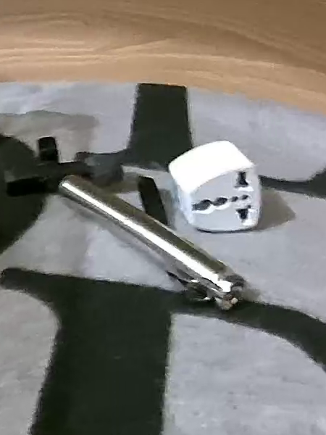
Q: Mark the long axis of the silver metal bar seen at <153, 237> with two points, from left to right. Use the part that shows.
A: <60, 181> and <242, 299>
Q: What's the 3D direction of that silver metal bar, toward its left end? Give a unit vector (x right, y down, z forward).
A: (-0.71, -0.42, 0.56)
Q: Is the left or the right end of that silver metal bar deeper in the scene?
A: Left.
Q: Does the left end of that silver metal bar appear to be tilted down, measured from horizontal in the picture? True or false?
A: False.
